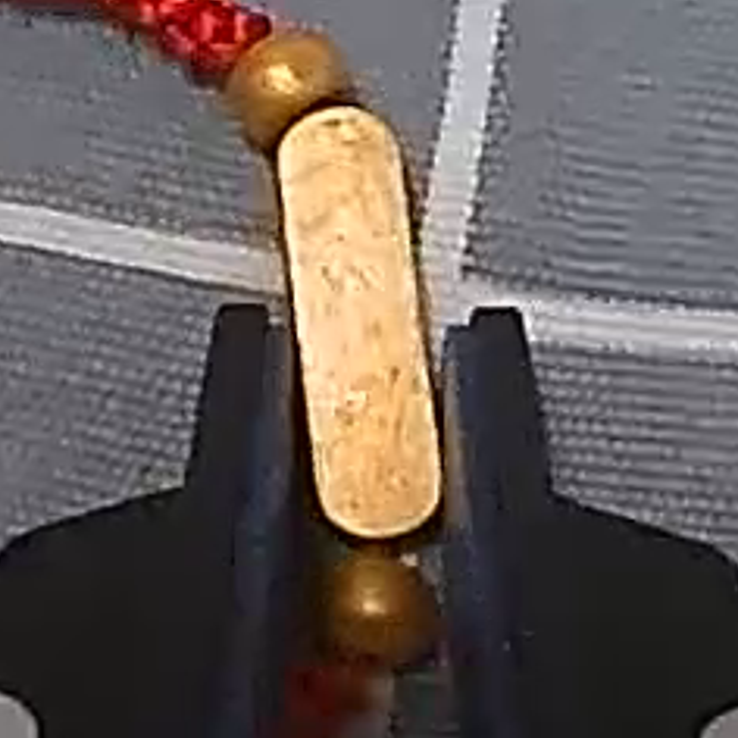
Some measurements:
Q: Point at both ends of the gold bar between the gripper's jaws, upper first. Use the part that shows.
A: (332, 105) and (384, 544)
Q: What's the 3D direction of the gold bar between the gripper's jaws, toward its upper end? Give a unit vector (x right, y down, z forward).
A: (-0.11, -0.93, 0.36)
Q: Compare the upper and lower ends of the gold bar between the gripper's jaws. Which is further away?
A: upper
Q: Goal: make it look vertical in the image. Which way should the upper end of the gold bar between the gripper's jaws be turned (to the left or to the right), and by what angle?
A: turn it 7 deg right
